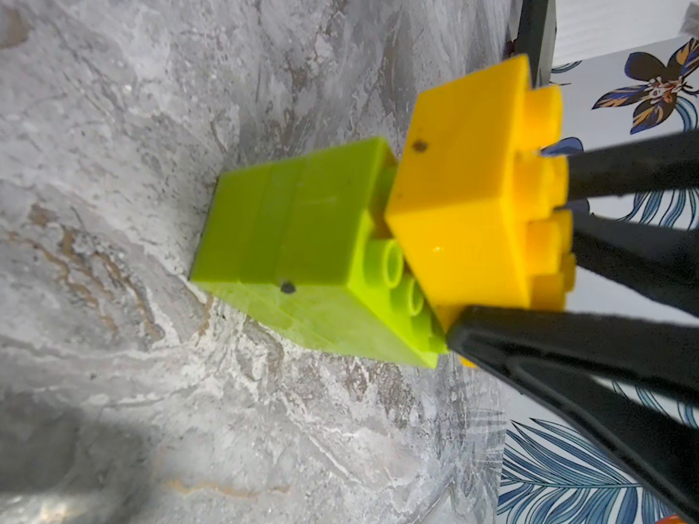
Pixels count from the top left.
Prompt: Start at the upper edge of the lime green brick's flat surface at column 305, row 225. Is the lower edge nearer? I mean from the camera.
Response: yes

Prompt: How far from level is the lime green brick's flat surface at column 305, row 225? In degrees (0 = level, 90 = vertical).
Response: 85 degrees

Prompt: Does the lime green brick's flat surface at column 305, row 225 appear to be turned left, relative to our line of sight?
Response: yes

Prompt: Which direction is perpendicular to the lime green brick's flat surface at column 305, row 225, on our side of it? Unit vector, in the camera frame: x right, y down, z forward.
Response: [-0.34, -0.42, -0.84]

